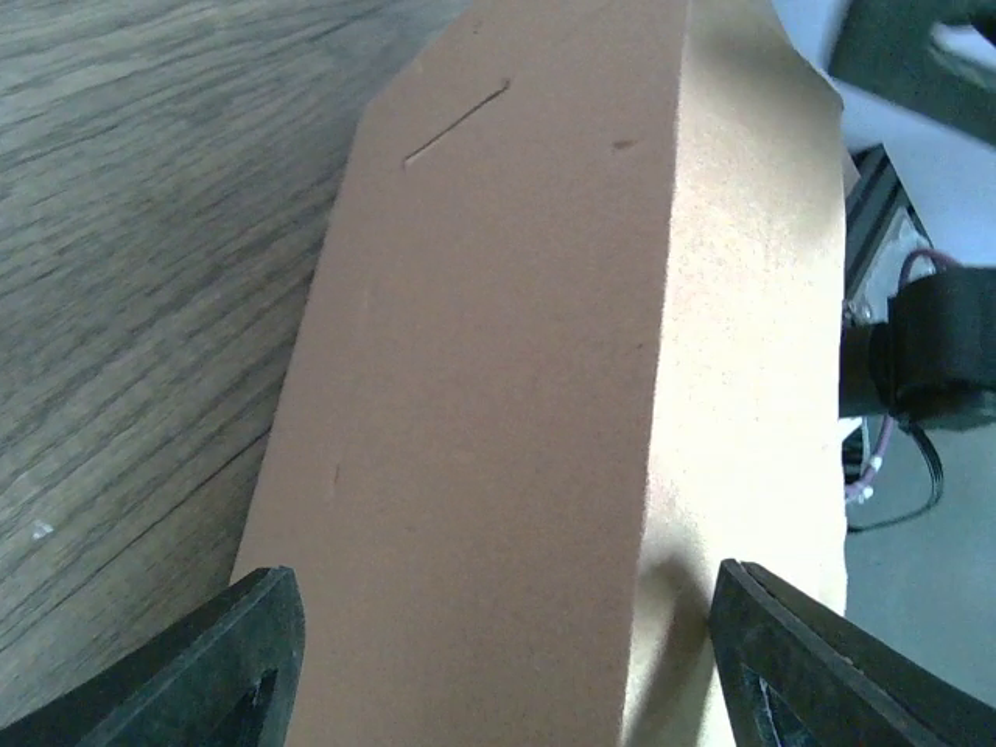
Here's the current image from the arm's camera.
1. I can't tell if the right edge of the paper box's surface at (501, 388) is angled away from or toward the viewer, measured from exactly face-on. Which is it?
toward
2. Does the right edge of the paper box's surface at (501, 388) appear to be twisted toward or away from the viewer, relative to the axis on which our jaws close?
toward
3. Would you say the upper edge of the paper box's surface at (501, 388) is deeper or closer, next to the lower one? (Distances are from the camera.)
deeper
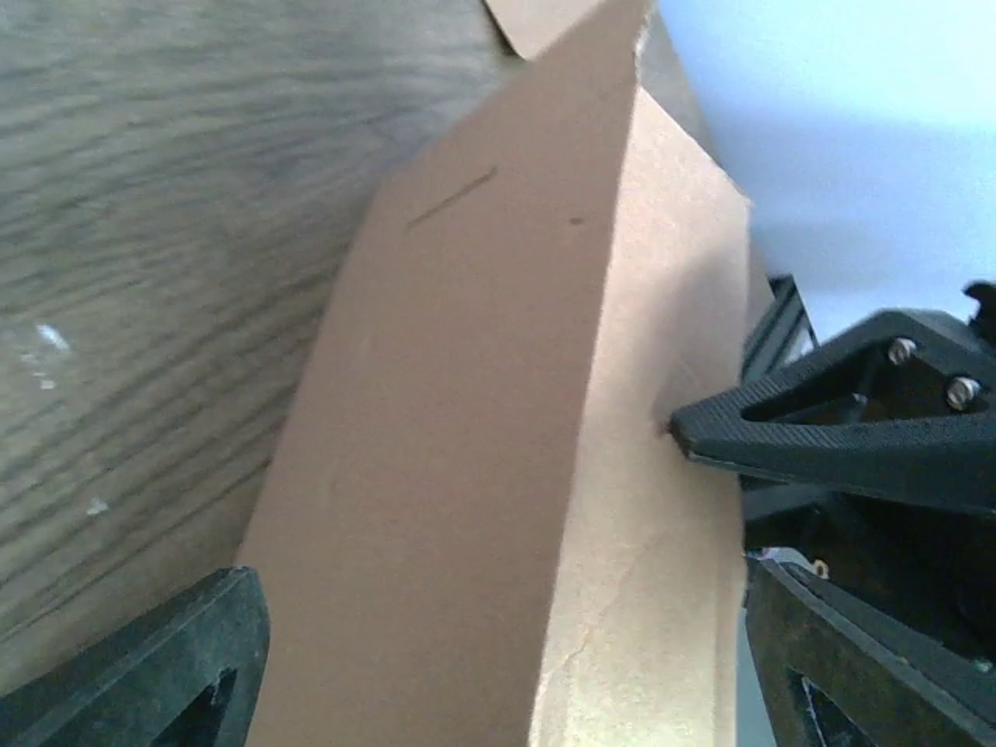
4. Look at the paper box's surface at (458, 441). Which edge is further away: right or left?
left
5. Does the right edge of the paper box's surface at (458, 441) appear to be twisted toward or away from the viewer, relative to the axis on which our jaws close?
toward
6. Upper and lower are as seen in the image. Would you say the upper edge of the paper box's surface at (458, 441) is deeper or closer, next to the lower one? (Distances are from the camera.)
deeper
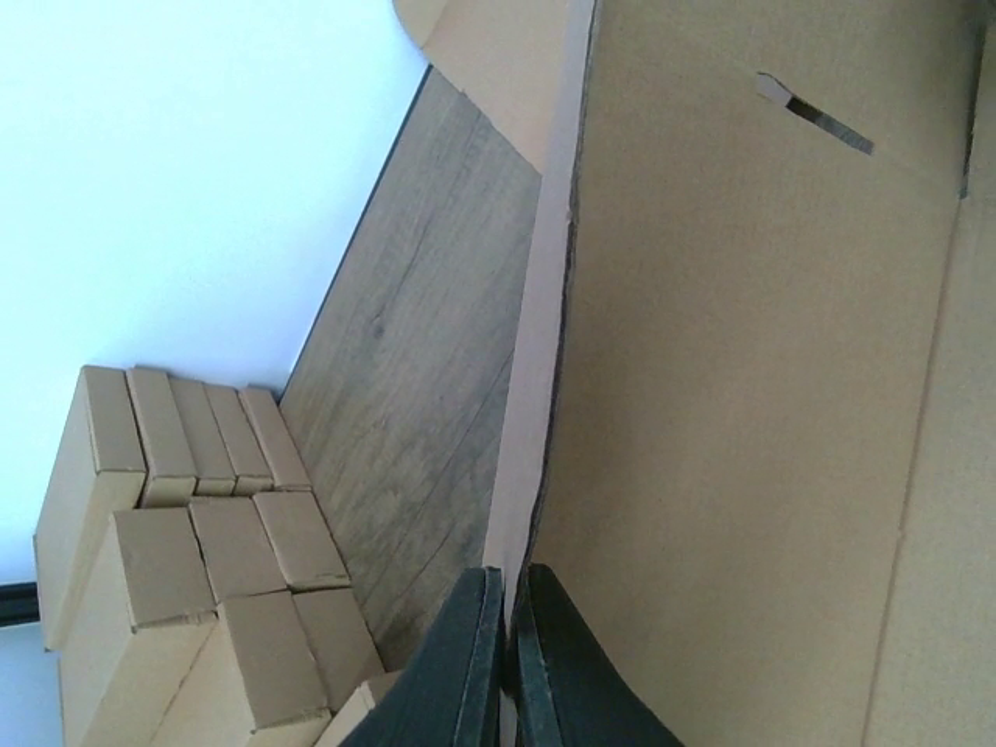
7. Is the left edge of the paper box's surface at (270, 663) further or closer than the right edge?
closer
